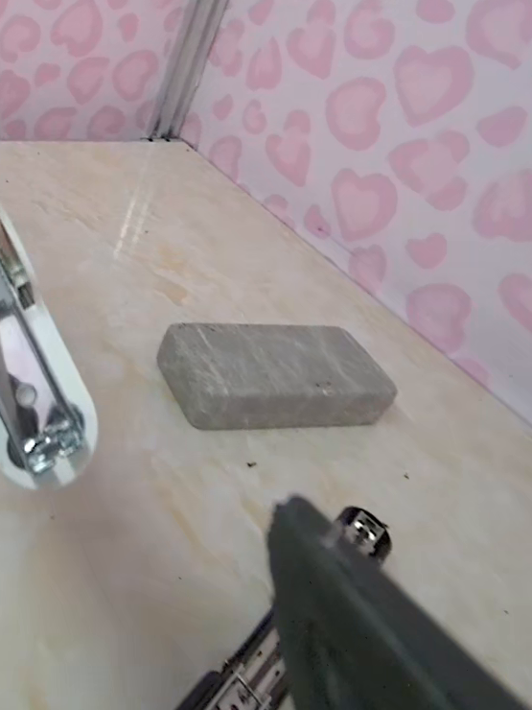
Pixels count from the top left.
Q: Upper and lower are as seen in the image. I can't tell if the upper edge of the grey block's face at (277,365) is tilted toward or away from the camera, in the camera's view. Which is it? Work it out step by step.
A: Normal (right, down, forward): [0.41, -0.72, -0.56]
Result: Away from the camera
